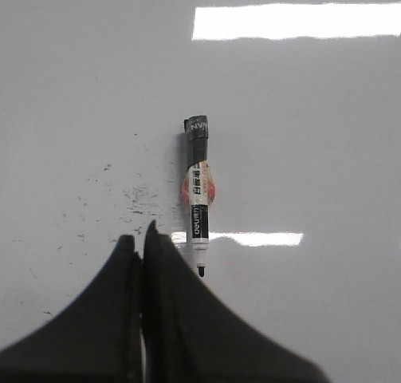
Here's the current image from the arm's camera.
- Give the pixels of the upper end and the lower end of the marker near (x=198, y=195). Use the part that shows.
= (x=197, y=116) and (x=199, y=276)
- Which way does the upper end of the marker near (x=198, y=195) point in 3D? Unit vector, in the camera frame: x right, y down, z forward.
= x=-0.01, y=-0.99, z=0.14
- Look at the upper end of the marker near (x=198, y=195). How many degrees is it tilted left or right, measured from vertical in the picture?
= Left by 1 deg
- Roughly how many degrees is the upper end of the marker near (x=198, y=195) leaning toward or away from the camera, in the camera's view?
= Away from the camera by 8 deg
